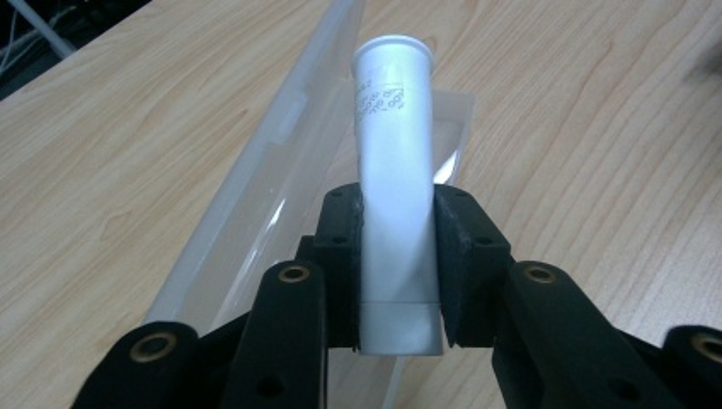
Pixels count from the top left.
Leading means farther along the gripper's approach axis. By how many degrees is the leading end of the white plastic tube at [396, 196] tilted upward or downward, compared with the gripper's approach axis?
59° up.
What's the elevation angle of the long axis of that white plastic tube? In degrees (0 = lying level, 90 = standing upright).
15°.
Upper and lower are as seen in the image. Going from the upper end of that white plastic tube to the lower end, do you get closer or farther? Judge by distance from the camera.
Closer.
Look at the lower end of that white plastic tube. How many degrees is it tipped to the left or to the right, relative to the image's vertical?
1° right.
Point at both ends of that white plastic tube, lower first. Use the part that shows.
[398, 353] and [394, 35]
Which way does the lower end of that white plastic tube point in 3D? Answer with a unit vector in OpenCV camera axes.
(-0.01, 0.97, -0.24)
